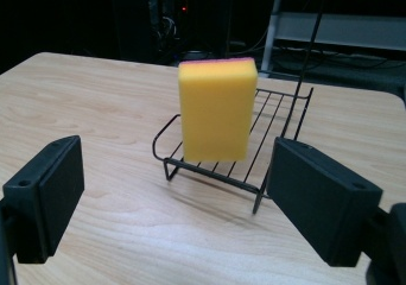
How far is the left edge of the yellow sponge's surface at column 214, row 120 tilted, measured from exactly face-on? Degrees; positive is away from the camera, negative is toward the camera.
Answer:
-5
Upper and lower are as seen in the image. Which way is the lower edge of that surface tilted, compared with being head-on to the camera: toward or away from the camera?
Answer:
away
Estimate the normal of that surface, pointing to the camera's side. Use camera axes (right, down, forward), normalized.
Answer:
x=0.04, y=0.66, z=-0.75
